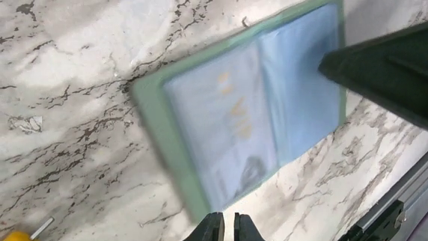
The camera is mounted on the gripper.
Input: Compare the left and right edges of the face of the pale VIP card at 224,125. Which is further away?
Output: Right.
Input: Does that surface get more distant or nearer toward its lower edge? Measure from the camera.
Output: More distant.
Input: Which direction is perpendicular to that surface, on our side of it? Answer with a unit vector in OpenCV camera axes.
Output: [0.54, 0.24, -0.81]
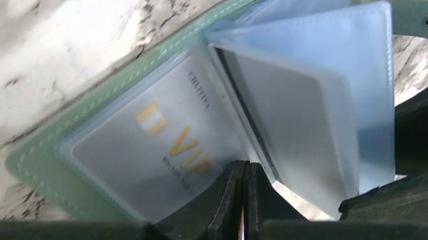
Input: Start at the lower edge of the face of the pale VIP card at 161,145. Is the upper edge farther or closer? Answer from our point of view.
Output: Closer.
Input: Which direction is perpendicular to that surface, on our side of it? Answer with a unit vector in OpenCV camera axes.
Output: [0.44, 0.31, -0.84]
